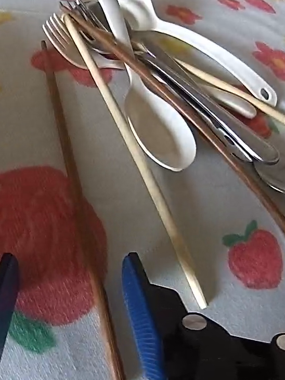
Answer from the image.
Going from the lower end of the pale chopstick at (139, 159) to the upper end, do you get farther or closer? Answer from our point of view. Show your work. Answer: Ends: upper (63, 16); lower (204, 308)
Axis, lower to upper (right, down, forward): (-0.40, -0.87, 0.29)
Result: farther
